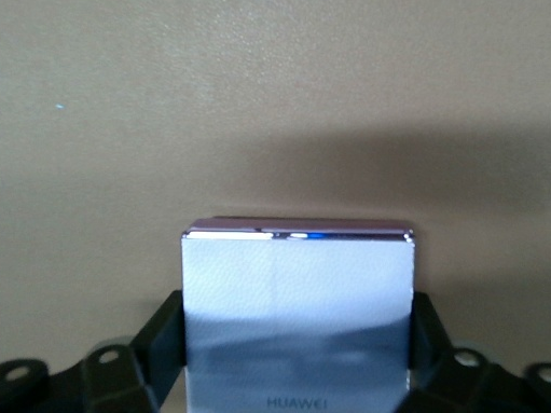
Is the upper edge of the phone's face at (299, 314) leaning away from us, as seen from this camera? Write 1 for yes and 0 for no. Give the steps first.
Normal (right, down, forward): (-0.17, 0.19, -0.97)
Result: 0
